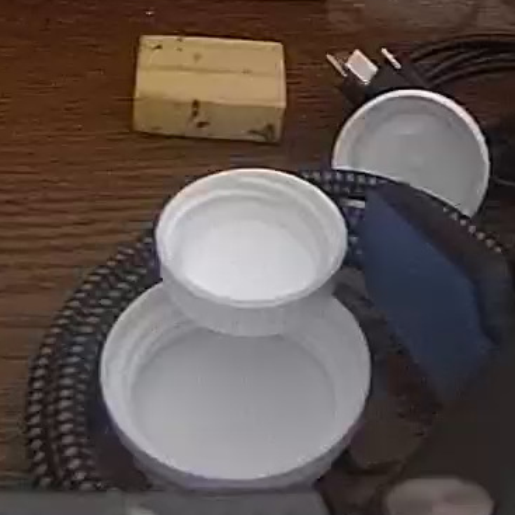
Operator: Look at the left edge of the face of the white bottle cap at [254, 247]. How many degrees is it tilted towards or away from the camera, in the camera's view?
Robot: 1 degree towards
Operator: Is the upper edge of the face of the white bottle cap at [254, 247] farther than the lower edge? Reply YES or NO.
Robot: YES
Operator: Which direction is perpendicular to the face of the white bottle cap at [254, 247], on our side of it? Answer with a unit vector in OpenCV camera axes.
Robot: (0.01, -0.53, -0.85)
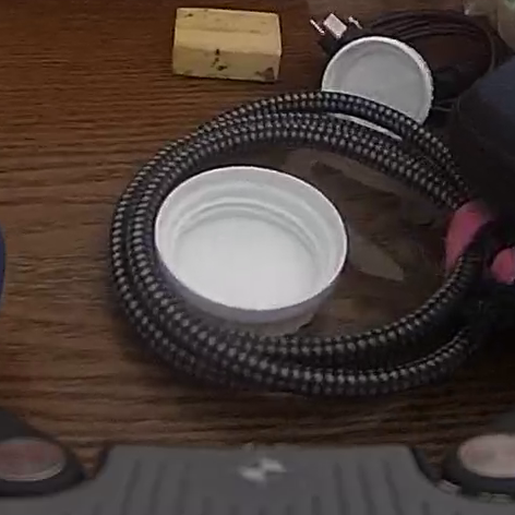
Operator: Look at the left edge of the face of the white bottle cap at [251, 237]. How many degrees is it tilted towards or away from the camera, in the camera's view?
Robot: 5 degrees towards
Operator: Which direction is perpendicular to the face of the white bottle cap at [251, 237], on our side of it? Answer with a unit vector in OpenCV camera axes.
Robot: (0.08, -0.50, -0.86)
